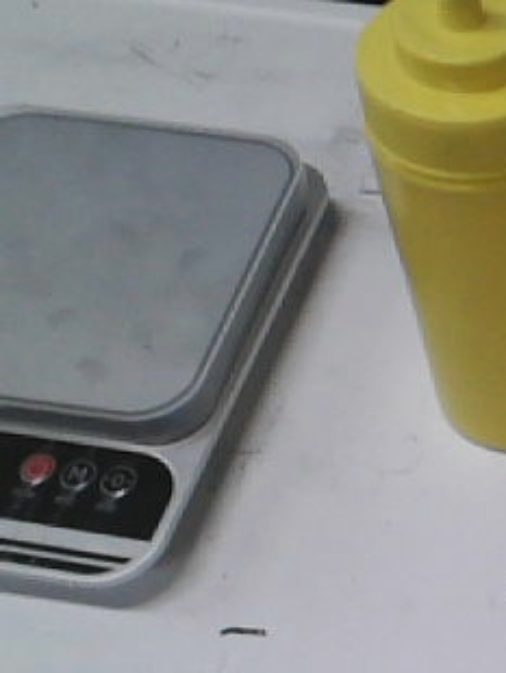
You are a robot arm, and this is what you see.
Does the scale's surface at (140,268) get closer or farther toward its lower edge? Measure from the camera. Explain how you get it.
Normal (right, down, forward): [-0.24, -0.60, -0.76]
Result: closer
